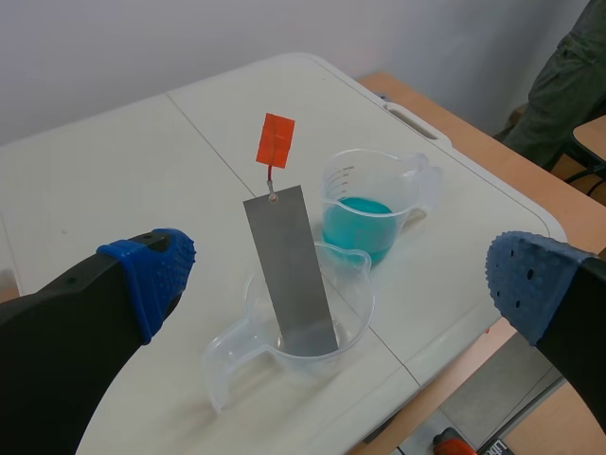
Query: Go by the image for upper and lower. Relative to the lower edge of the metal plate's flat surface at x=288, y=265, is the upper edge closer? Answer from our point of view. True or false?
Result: True
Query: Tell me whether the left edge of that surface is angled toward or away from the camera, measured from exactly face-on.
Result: Toward
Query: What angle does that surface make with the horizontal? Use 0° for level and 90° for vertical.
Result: 57°
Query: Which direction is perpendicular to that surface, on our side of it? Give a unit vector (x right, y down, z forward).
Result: x=0.38, y=0.24, z=-0.90
